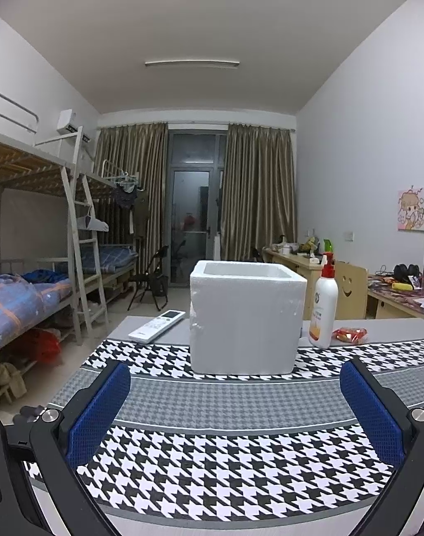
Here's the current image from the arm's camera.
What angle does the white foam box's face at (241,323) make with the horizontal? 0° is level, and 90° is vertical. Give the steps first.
Normal (right, down, forward): [-0.03, 0.16, -0.99]
Up: [0.03, -0.99, -0.14]
Result: 89°.
